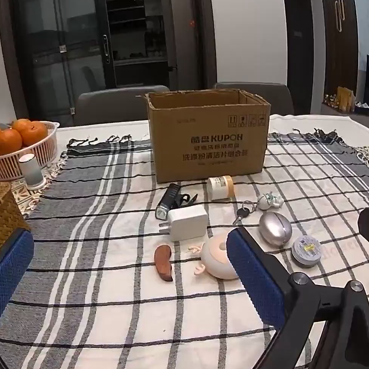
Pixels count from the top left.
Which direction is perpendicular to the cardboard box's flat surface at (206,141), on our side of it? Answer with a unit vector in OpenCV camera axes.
[0.17, 0.57, -0.81]
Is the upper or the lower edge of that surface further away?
The lower edge
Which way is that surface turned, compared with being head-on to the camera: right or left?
Right
